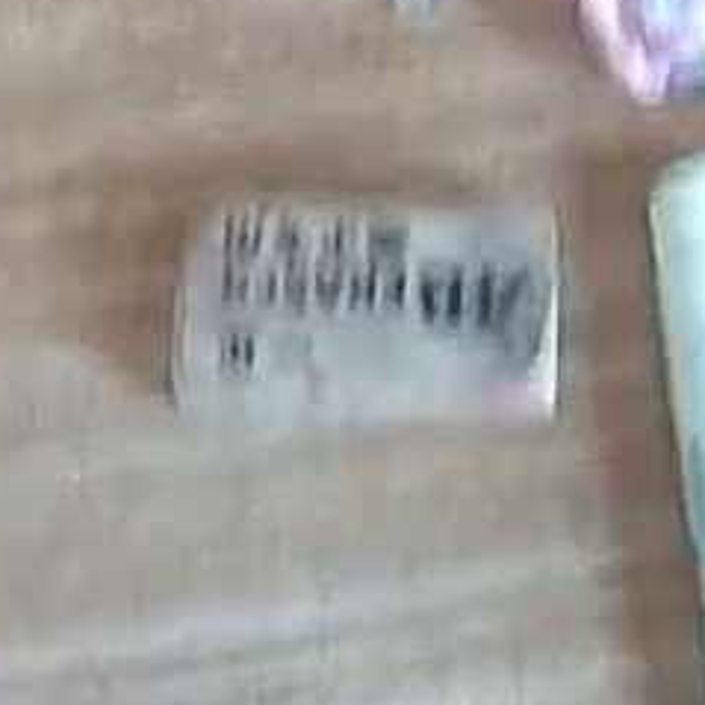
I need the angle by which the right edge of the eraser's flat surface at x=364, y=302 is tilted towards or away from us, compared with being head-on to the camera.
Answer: Towards us by 4 deg
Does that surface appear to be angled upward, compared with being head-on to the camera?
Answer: Yes
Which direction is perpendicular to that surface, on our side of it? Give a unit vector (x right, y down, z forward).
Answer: x=-0.07, y=-0.33, z=-0.94
